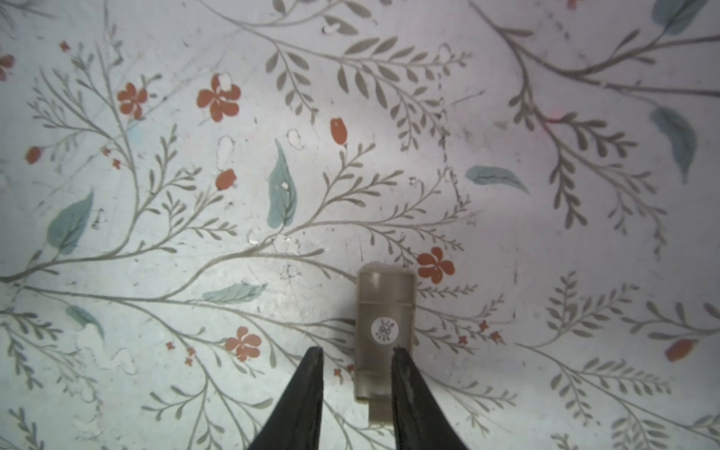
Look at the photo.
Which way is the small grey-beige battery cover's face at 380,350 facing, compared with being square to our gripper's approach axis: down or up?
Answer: Up
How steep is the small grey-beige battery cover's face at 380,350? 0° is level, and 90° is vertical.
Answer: 8 deg
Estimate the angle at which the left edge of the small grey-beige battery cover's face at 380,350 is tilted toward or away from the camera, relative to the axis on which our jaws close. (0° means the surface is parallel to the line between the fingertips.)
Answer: 2 deg toward the camera
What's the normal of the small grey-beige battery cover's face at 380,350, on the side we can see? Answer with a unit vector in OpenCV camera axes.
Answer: [0.06, 0.07, -1.00]
